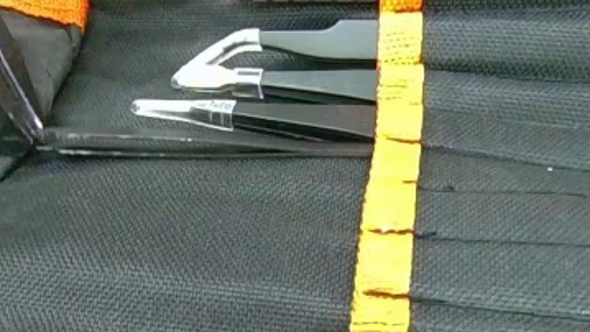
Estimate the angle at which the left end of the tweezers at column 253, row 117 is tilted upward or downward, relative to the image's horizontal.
Upward by 5 deg.
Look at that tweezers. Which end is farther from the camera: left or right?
The left end.
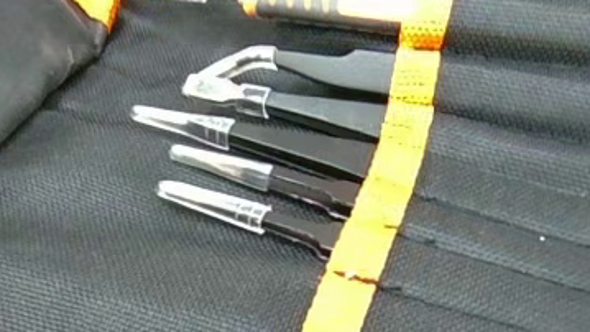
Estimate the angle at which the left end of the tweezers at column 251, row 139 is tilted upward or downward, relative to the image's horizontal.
Upward by 12 deg.
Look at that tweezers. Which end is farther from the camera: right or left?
The left end.
